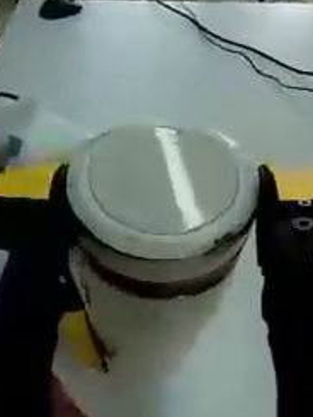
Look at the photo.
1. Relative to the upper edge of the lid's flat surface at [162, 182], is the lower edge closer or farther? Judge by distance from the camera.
Closer.
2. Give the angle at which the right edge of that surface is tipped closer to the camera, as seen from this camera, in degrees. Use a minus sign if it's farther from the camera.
-1
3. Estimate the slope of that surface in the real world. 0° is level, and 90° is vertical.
9 degrees.
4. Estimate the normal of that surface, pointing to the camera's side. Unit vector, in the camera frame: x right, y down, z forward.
(0.00, -0.50, -0.87)
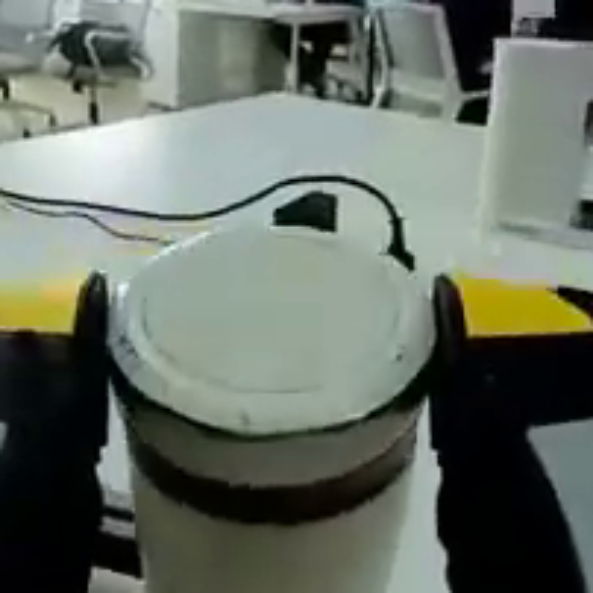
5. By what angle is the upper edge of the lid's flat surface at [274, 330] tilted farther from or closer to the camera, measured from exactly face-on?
41 degrees farther.
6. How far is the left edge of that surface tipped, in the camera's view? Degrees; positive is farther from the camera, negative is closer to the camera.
-5
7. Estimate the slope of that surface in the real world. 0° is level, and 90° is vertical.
15 degrees.
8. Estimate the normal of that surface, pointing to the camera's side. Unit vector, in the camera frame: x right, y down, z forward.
(0.08, -0.70, -0.71)
